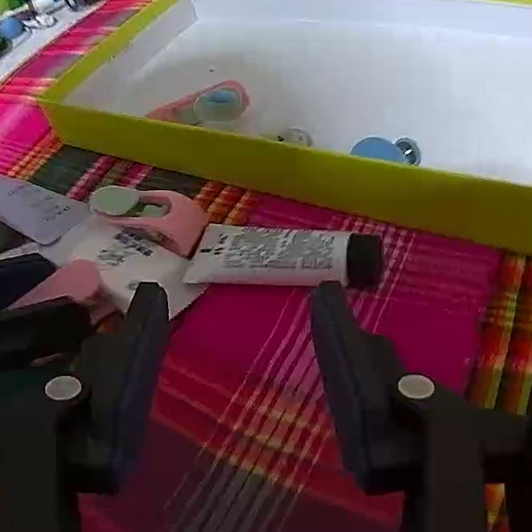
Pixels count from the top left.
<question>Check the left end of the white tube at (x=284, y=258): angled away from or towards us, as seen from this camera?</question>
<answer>away</answer>
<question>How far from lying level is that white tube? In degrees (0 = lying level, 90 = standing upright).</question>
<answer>7°</answer>
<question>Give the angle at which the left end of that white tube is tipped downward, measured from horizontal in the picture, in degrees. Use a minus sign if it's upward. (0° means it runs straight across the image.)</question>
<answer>0</answer>
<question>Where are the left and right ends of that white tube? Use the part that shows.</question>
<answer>(x=185, y=256) and (x=384, y=257)</answer>
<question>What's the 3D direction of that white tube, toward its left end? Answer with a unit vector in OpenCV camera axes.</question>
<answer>[-0.90, -0.02, 0.43]</answer>
